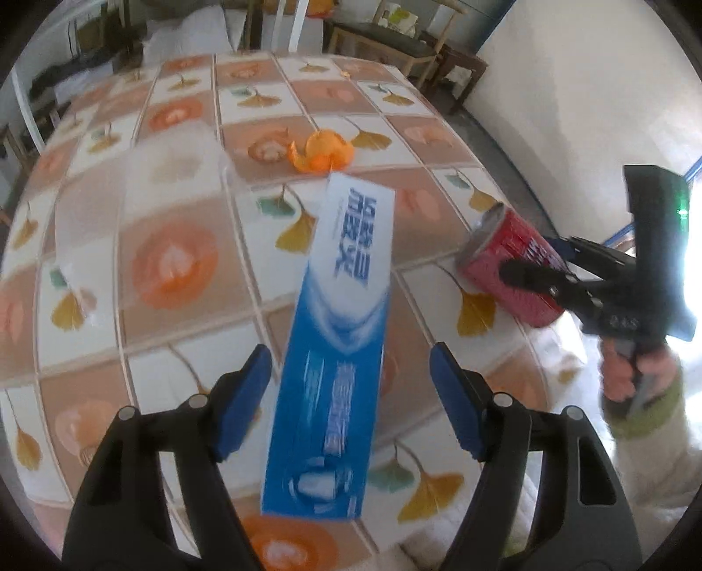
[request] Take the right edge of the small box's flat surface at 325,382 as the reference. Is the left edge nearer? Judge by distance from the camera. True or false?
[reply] true
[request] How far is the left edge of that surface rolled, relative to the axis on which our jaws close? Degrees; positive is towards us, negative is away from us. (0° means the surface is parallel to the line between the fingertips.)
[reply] 15
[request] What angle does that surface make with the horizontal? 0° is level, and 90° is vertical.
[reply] 4 deg
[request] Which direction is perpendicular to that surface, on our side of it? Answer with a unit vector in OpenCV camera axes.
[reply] x=0.27, y=-0.45, z=-0.85
